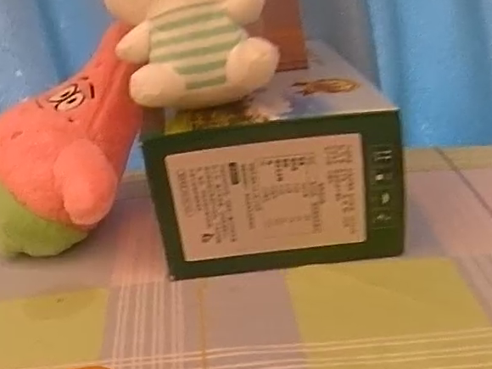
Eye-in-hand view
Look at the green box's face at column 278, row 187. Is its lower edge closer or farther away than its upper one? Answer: Farther away
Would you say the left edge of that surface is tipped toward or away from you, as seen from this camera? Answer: Toward me
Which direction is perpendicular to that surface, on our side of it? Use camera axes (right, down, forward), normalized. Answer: (0.09, 0.37, -0.92)
